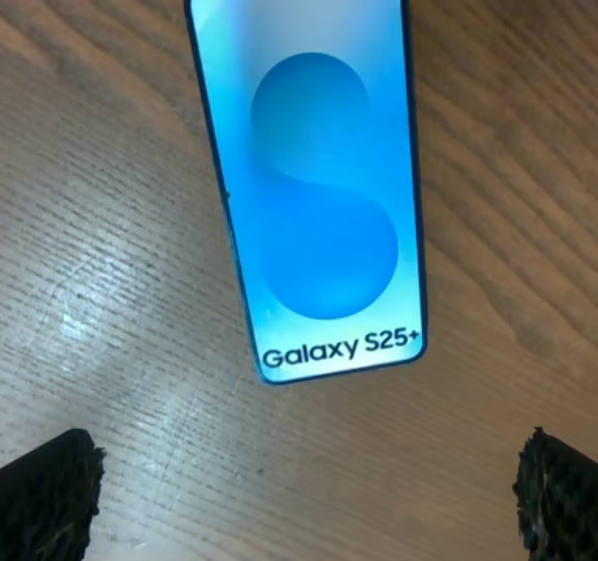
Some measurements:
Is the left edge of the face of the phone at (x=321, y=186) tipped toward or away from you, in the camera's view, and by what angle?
8 deg toward me
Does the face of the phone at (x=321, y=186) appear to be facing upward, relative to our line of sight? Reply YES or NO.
NO
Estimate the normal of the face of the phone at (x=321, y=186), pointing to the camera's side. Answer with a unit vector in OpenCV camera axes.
[0.09, 0.35, -0.93]
